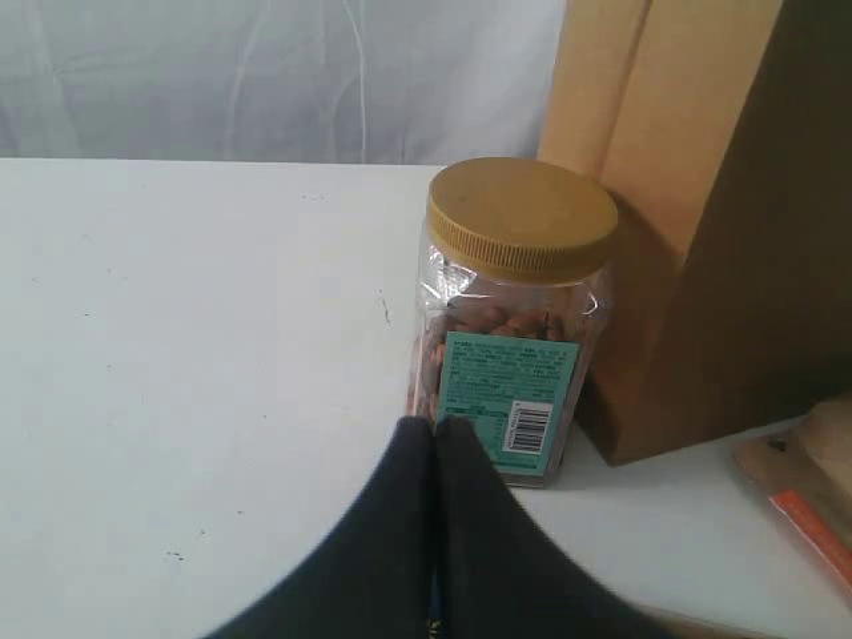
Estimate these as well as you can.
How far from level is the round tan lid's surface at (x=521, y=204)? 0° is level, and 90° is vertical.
2 degrees
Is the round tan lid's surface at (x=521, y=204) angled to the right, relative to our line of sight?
yes
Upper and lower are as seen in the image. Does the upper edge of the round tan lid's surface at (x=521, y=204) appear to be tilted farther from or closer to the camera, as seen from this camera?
farther from the camera
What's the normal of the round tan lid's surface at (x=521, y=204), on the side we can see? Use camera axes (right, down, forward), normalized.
(0.11, -0.80, -0.59)
